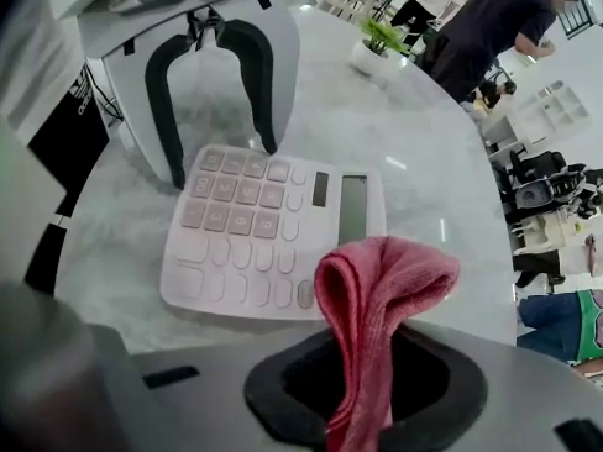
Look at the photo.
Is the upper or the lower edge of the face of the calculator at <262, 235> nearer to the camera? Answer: lower
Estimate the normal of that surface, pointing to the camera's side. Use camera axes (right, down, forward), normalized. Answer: (0.06, -0.29, -0.96)
